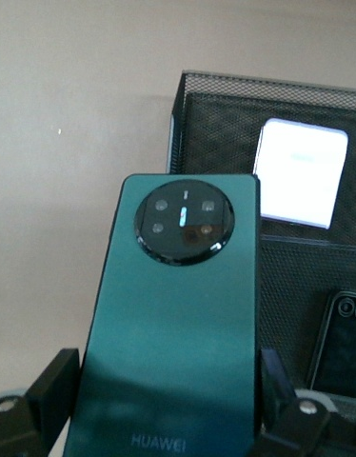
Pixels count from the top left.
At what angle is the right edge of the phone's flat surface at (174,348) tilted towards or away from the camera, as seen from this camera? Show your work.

Normal (right, down, forward): (-0.14, -0.39, -0.91)
Result: Towards the camera by 8 deg

